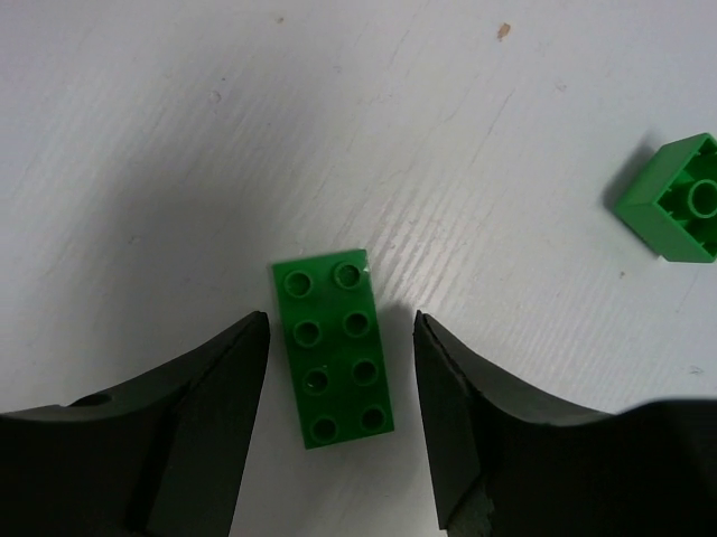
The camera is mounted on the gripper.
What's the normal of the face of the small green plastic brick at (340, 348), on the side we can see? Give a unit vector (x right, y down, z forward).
(0.11, 0.02, -0.99)
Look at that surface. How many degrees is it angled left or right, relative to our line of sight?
4 deg right
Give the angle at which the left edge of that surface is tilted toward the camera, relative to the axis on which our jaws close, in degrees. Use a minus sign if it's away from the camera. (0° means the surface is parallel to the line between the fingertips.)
7
